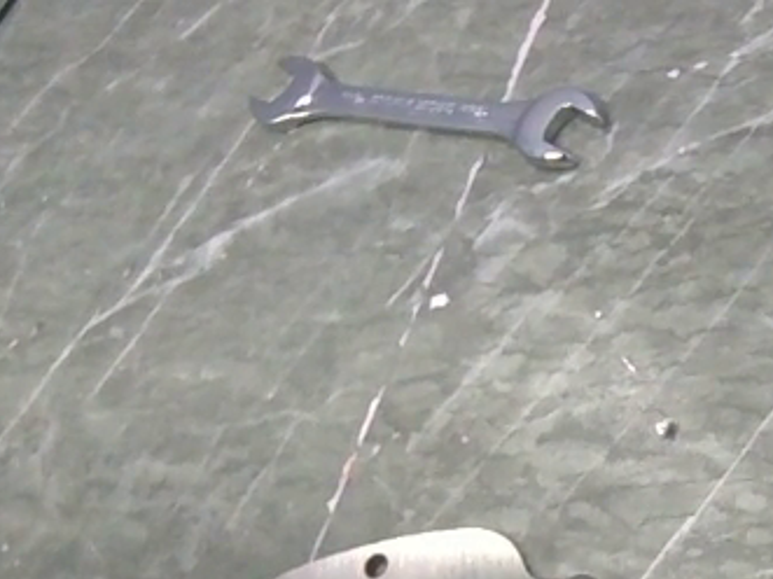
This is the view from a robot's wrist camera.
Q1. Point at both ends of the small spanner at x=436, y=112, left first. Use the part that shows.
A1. x=249, y=86 and x=607, y=136

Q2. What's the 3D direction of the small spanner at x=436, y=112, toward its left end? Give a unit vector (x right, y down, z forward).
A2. x=-0.69, y=-0.14, z=0.71

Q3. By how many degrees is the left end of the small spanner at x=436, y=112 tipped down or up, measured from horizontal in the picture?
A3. 8° up

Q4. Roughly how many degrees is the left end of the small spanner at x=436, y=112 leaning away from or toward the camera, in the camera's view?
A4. 45° away

